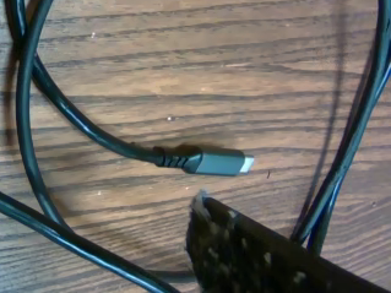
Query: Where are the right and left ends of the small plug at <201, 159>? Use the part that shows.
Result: <253, 164> and <154, 155>
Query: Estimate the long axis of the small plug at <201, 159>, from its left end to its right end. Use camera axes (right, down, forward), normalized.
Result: [0.78, 0.06, 0.62]
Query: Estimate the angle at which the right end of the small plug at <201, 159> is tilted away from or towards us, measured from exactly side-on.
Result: away by 40 deg
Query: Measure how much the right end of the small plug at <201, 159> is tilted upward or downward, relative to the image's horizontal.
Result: down by 5 deg
